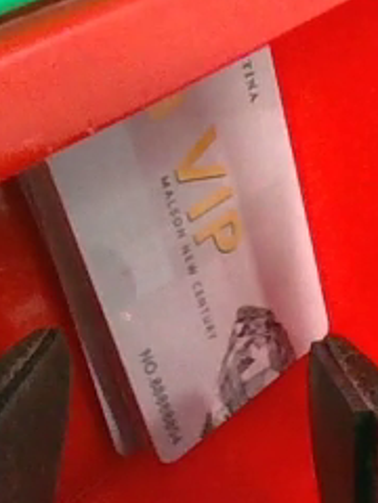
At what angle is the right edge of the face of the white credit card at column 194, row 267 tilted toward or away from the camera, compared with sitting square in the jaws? 40° away
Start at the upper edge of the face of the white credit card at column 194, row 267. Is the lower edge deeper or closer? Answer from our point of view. deeper
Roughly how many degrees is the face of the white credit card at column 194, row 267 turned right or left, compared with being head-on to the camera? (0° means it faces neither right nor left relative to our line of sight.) 39° right
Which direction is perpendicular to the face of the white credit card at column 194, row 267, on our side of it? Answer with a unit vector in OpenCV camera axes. [0.61, 0.23, -0.76]
